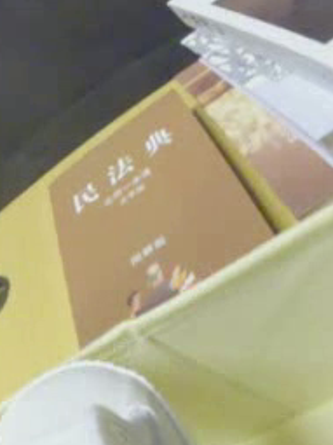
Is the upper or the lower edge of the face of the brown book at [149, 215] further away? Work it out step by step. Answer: Normal (right, down, forward): [-0.61, -0.45, -0.65]
Result: upper
